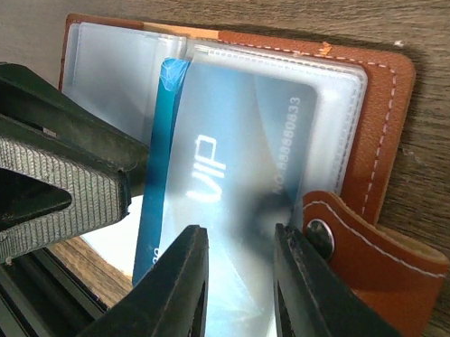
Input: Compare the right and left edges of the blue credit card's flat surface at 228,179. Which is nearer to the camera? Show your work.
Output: Normal (right, down, forward): x=-0.55, y=0.18, z=-0.82
Result: Right.
